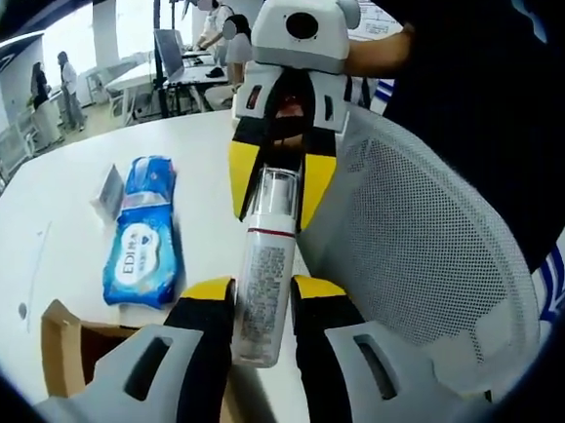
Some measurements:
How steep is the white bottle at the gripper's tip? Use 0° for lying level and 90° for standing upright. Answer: 28°
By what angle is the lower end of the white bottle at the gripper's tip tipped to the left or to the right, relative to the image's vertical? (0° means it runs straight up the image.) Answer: 8° left
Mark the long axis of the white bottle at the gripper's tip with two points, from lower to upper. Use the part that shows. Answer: x=252, y=366 and x=278, y=168
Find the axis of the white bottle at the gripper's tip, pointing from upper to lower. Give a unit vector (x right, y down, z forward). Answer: [-0.10, 0.97, -0.22]
